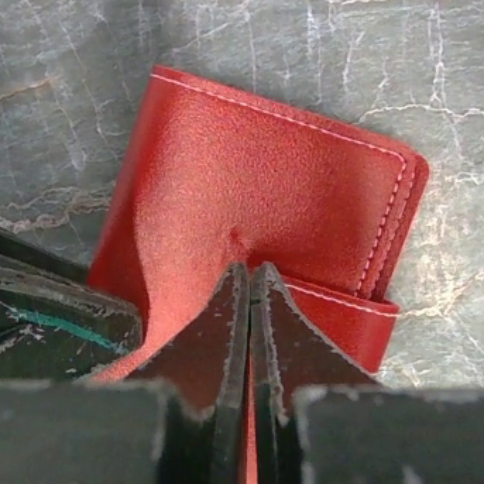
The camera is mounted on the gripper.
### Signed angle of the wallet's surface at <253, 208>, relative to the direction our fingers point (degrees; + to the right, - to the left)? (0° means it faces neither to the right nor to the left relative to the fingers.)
-10

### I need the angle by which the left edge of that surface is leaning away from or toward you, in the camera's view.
Away from me by 8°

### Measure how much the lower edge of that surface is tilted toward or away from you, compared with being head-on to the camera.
Away from me by 6°

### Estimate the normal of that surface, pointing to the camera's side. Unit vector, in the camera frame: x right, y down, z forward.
[-0.15, 0.16, -0.98]

